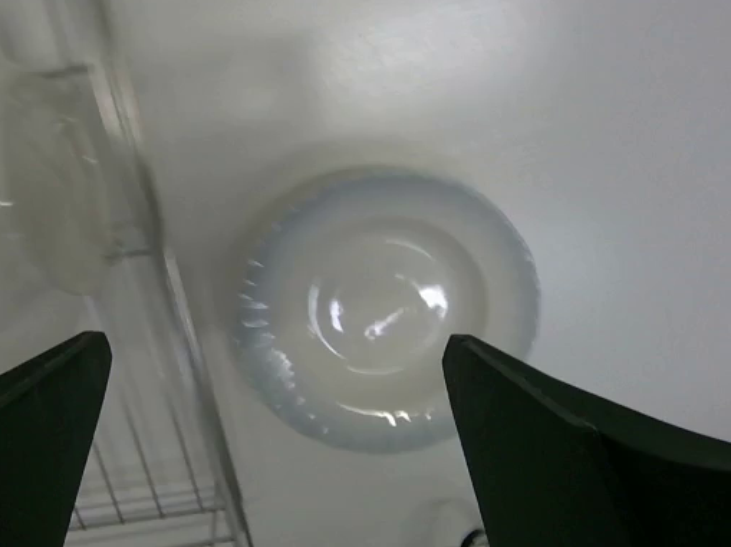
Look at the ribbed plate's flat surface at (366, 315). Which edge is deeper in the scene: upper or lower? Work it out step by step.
Normal (right, down, forward): [0.12, 0.32, -0.94]
Result: lower

